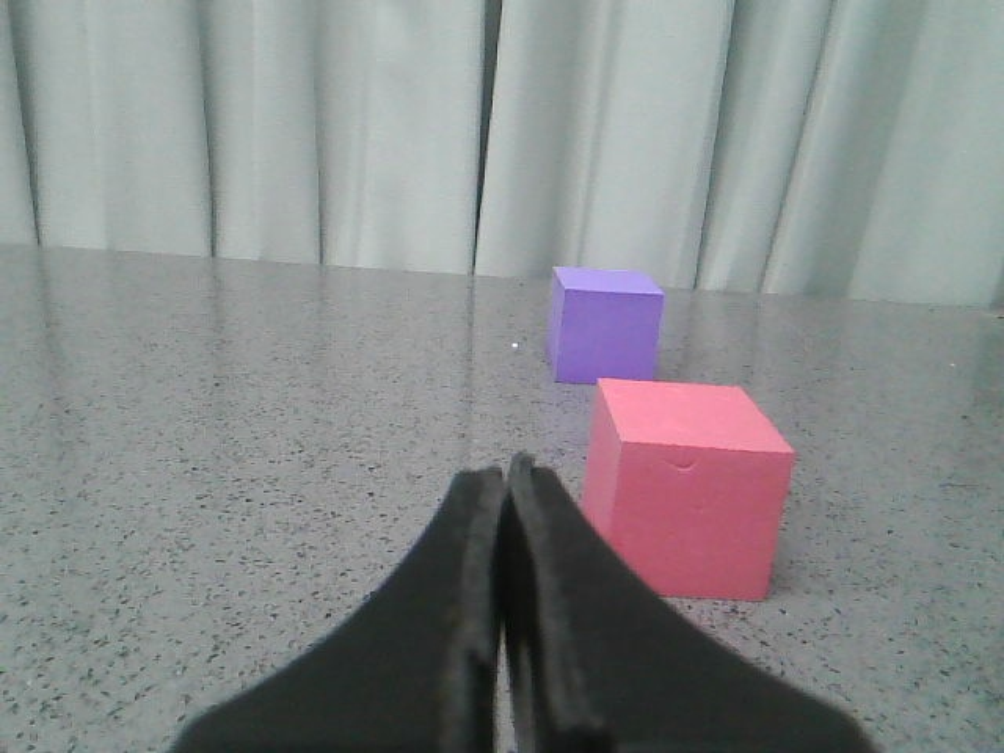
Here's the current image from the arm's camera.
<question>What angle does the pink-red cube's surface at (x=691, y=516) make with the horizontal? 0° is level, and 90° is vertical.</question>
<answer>90°.</answer>
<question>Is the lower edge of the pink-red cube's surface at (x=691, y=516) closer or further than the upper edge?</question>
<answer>Further.</answer>
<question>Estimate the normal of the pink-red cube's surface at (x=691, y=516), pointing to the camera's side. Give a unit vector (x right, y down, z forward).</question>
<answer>(-0.01, 0.36, -0.93)</answer>
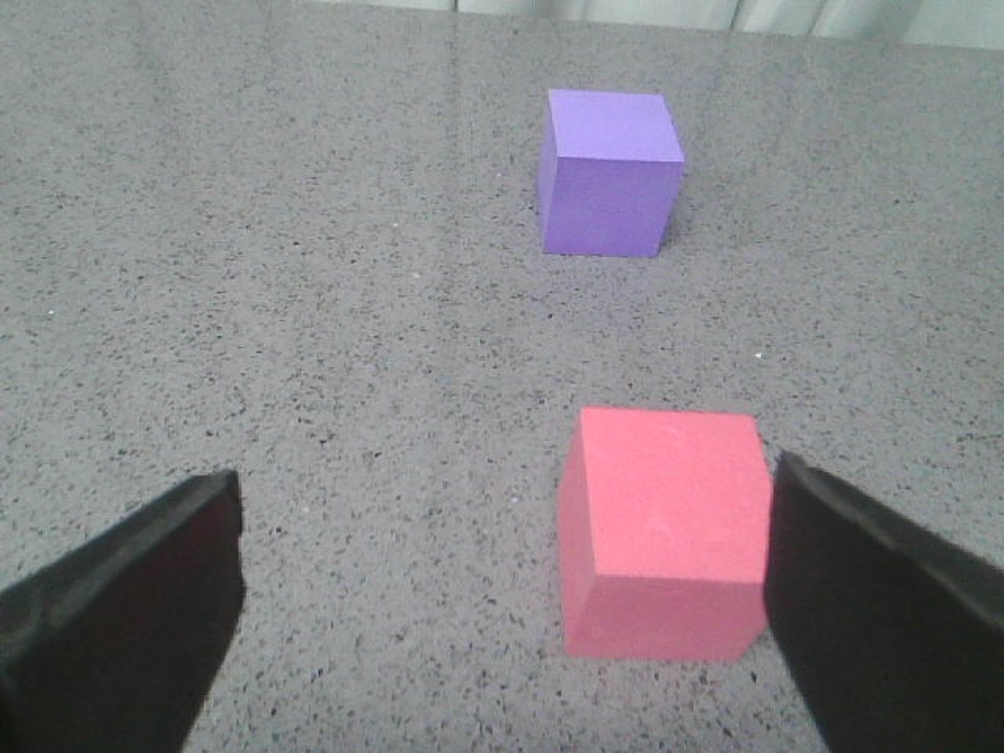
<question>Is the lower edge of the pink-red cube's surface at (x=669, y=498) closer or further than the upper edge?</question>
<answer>Closer.</answer>
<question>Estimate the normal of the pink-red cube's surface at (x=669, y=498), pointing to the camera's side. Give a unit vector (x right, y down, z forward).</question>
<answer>(0.08, -0.64, -0.77)</answer>
